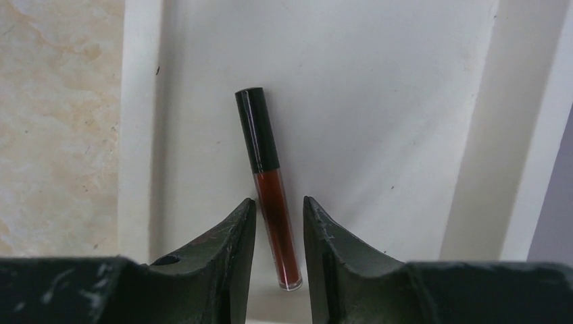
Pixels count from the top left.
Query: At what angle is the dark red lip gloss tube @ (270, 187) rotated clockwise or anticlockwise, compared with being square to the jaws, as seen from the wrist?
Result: anticlockwise by 15 deg
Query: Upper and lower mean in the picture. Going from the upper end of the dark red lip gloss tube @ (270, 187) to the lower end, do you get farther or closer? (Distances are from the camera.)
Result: farther
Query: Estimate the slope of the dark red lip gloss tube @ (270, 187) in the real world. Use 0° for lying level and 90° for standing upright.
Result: 2 deg
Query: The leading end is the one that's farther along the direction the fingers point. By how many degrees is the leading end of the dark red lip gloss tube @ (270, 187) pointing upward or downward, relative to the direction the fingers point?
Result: up by 51 deg
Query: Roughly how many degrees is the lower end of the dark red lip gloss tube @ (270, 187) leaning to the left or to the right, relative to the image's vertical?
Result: right by 12 deg
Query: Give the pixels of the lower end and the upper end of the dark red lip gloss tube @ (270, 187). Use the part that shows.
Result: (293, 290) and (249, 88)
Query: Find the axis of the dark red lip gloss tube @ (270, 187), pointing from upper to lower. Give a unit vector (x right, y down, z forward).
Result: [0.20, 0.96, 0.18]
